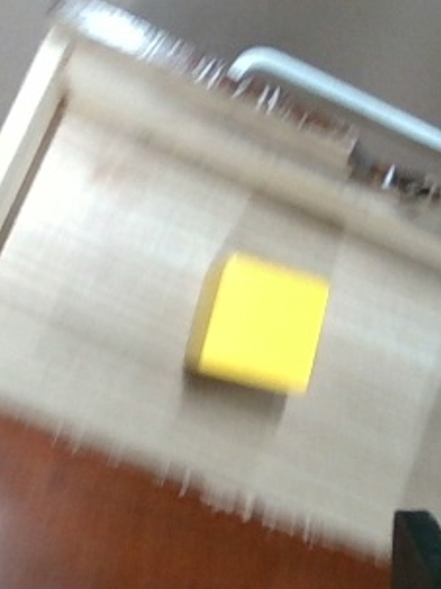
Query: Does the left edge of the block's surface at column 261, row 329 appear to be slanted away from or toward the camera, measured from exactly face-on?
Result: toward the camera
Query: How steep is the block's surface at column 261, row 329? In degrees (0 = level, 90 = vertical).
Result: 1 deg
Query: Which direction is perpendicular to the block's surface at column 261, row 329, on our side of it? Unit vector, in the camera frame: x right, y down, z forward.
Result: x=0.18, y=-0.01, z=-0.98
